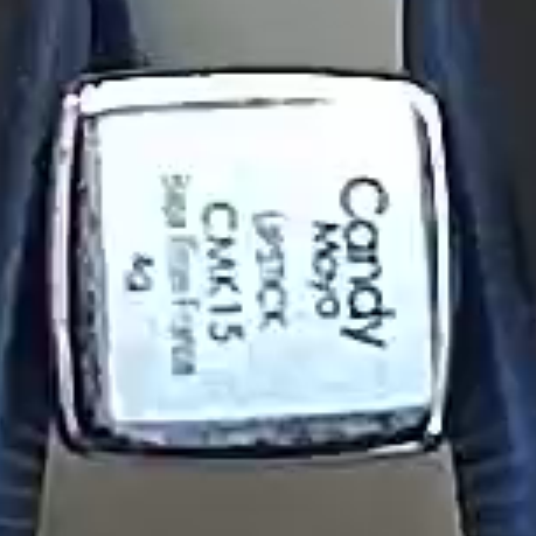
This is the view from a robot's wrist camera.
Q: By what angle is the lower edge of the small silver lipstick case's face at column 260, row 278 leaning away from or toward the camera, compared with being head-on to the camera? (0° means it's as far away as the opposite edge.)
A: away from the camera by 2 degrees
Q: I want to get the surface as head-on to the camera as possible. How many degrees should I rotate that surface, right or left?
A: turn it left by 1 degree
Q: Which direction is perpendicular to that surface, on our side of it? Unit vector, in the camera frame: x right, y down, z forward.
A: (0.03, 0.03, -1.00)
